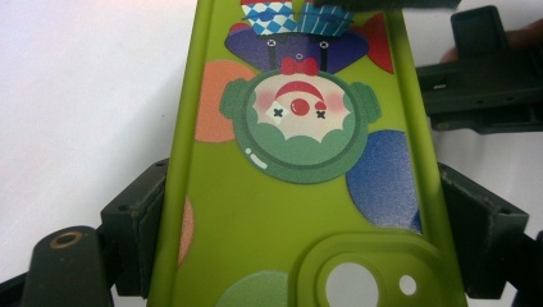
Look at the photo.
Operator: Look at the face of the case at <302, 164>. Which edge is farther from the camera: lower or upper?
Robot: upper
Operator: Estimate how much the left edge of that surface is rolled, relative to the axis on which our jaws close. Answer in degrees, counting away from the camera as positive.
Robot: -1
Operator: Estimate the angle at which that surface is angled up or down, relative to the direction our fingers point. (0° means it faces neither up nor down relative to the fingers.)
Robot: up by 39°
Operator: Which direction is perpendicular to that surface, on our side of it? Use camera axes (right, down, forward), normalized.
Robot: x=0.02, y=-0.37, z=-0.93
